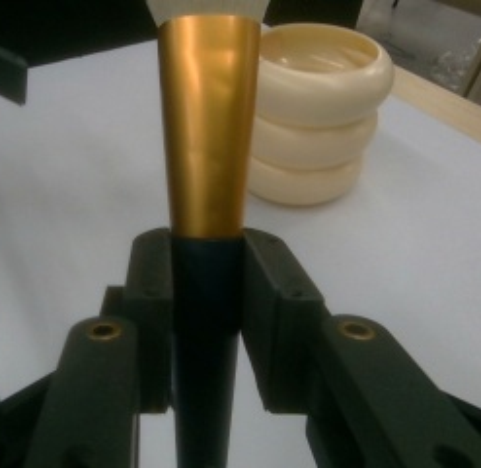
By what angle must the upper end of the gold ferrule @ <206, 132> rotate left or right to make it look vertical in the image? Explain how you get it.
Ends: upper <206, 15>; lower <206, 237>
Result: 0°
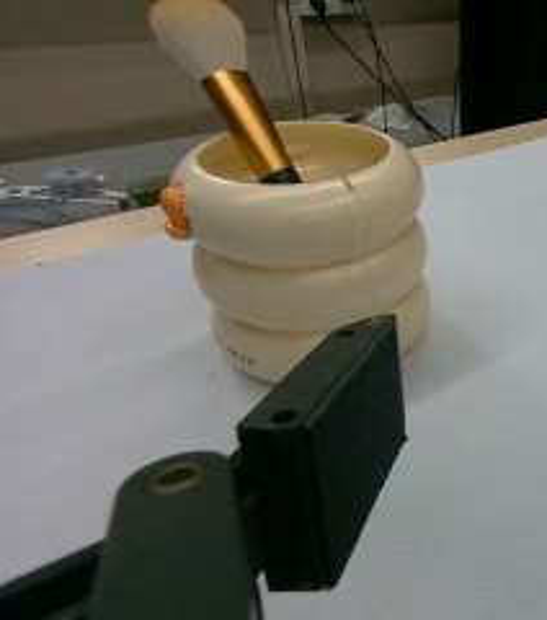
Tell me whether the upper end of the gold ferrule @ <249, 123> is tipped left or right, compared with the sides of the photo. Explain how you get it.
Ends: upper <220, 71>; lower <275, 172>
Result: Left
